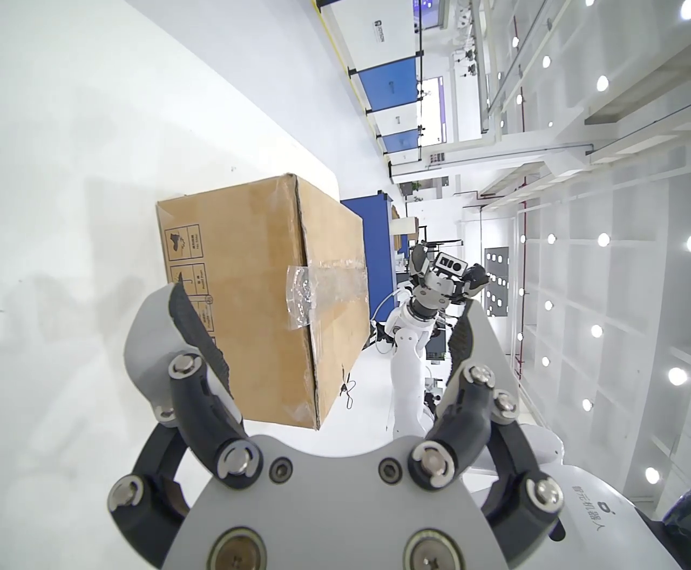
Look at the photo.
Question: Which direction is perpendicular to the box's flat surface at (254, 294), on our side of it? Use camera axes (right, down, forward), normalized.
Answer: (-0.23, 0.13, -0.97)

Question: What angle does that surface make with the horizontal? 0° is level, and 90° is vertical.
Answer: 89°

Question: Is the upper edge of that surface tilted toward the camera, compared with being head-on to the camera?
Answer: yes

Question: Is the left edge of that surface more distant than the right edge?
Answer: yes

